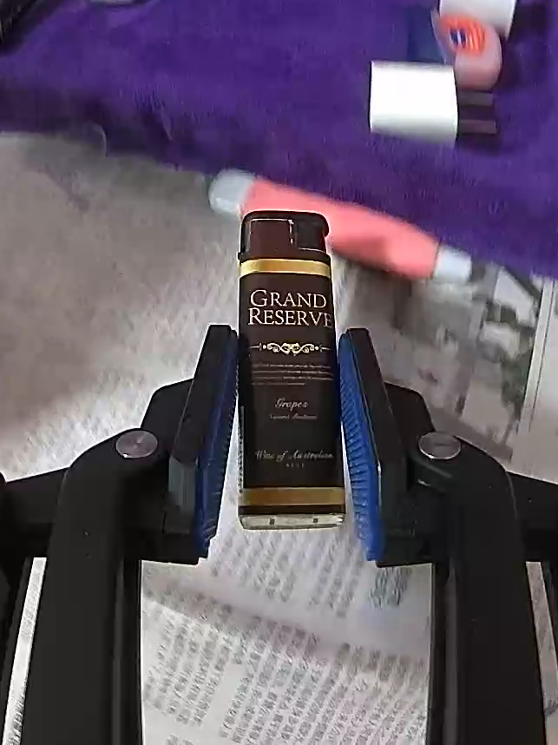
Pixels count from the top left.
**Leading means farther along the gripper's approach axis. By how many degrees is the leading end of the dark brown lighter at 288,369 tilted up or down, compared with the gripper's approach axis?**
up by 47 degrees

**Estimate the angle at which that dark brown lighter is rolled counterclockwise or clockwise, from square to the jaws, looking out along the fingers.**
counterclockwise by 5 degrees

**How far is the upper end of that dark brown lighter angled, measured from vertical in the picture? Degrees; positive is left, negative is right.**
4

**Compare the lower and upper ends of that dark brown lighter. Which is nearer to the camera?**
lower

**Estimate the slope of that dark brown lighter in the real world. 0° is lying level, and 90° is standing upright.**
5 degrees

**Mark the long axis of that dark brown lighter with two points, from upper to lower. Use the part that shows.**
278,210 and 299,528

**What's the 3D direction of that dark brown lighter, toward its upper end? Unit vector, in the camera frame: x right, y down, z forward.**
[-0.06, -0.98, 0.18]

